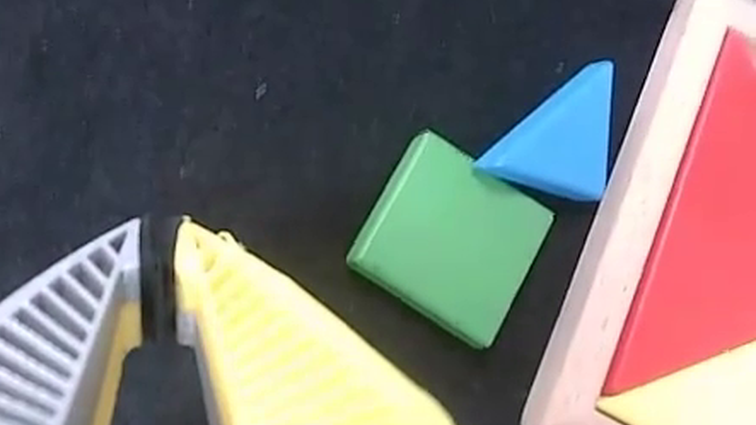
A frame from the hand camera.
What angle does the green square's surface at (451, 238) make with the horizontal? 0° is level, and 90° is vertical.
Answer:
3 degrees
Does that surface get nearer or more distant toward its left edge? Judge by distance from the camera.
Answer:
Nearer
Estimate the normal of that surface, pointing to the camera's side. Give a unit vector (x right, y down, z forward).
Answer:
x=0.32, y=-0.07, z=-0.95
